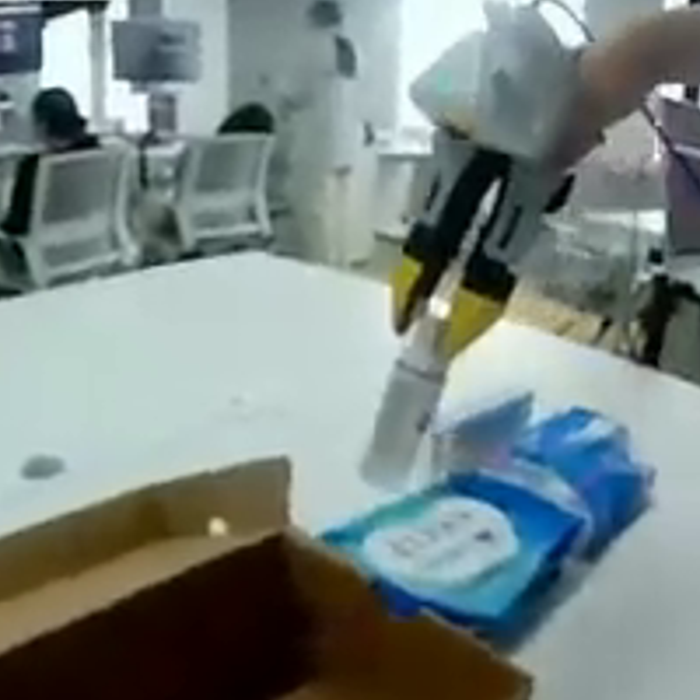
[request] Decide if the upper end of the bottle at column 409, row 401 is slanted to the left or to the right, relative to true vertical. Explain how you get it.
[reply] Ends: upper column 436, row 314; lower column 382, row 488
Axis, lower to upper (right, down, forward): [0.25, -0.93, -0.28]
Up: [0.05, -0.94, -0.33]
Result: Right
